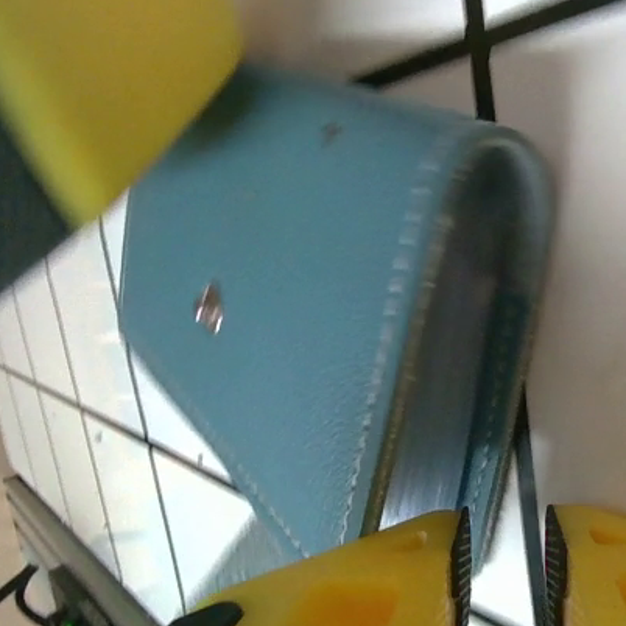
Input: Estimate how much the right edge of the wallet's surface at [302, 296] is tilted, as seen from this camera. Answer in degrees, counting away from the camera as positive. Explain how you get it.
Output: Normal (right, down, forward): x=-0.85, y=0.07, z=-0.52
Result: -59
